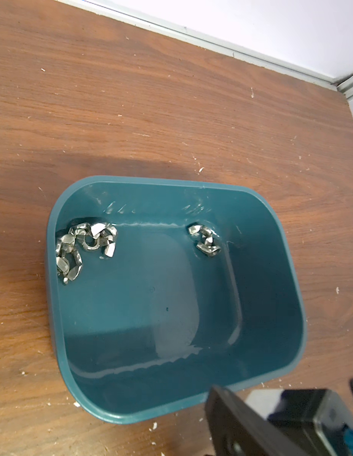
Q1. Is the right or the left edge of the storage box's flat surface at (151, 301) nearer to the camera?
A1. Left.

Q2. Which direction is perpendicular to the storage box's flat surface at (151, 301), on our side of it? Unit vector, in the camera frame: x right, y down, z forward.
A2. (0.63, -0.29, -0.72)

